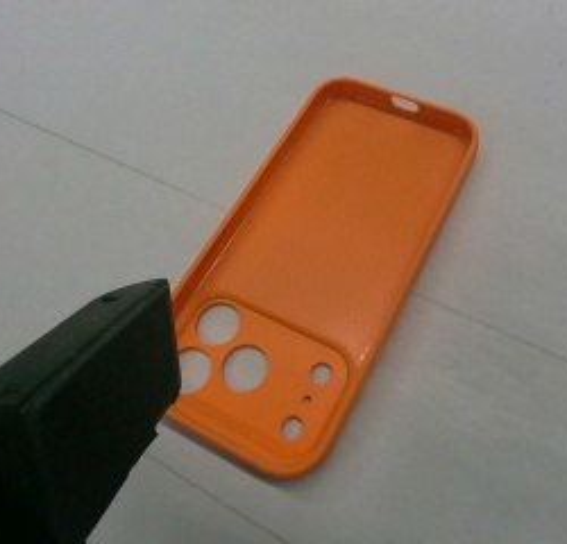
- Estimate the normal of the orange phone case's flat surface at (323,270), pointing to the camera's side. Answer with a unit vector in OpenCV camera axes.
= x=-0.23, y=-0.39, z=-0.89
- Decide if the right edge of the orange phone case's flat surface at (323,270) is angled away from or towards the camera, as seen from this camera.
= Towards.
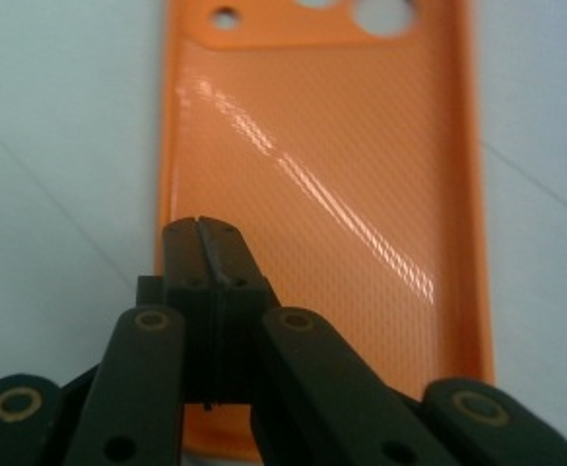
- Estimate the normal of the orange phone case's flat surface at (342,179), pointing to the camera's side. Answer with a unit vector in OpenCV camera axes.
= x=0.11, y=-0.14, z=-0.98
